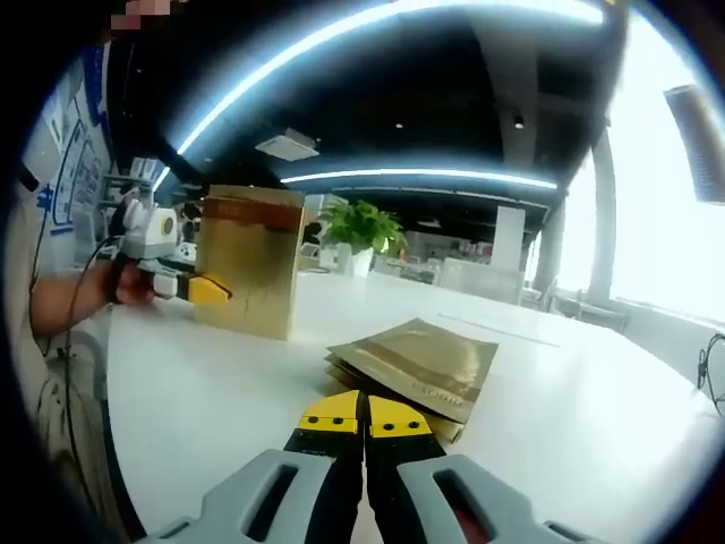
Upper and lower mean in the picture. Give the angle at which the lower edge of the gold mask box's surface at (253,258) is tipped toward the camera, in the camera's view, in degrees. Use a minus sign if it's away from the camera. -5
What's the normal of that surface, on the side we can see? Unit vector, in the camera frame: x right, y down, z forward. x=0.14, y=0.14, z=-0.98
